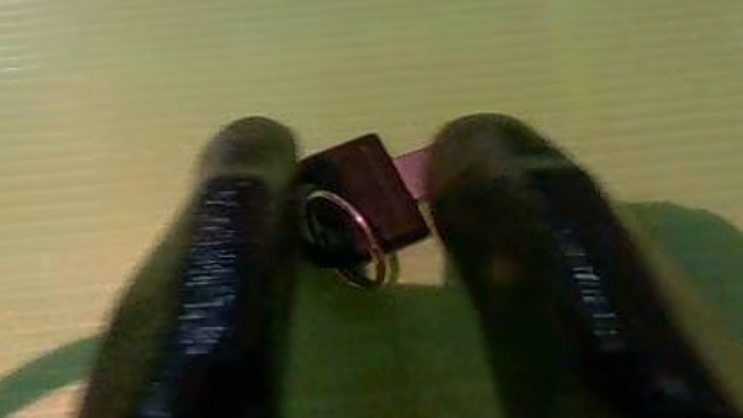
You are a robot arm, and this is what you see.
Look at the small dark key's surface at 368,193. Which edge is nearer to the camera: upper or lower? the lower edge
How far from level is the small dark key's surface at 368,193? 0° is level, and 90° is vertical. 11°
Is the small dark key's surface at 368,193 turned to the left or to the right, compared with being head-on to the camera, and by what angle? to the right by 5°
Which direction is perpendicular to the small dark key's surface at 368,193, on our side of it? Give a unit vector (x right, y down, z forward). (0.07, -0.55, -0.83)
